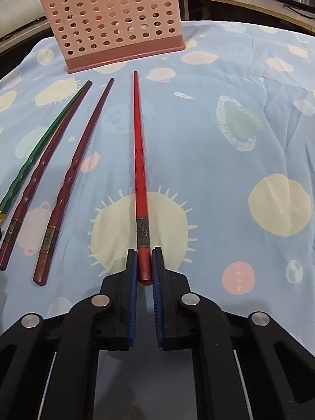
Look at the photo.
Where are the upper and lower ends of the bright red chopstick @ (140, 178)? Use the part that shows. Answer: (135, 70) and (145, 285)
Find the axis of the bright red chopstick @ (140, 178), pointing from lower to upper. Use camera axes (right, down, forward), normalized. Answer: x=-0.08, y=-0.86, z=0.50
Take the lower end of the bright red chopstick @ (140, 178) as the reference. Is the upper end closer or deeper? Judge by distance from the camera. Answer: deeper
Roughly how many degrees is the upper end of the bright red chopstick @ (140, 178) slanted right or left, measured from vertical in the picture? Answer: left by 3 deg
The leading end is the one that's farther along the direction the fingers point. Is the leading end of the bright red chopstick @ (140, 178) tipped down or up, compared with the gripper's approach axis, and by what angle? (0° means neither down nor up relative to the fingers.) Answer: up by 42 deg
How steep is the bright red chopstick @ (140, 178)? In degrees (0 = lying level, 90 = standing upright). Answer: 1 deg
